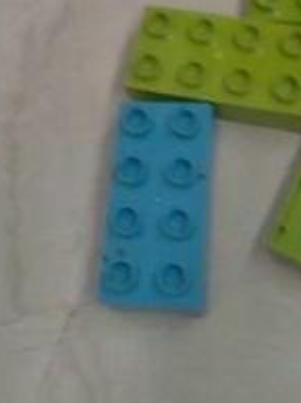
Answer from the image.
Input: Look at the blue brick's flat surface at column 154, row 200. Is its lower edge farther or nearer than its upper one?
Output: nearer
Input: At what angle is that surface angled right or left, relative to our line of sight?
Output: 11° left
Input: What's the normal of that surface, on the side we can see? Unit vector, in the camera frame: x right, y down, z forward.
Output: [-0.20, -0.21, -0.96]
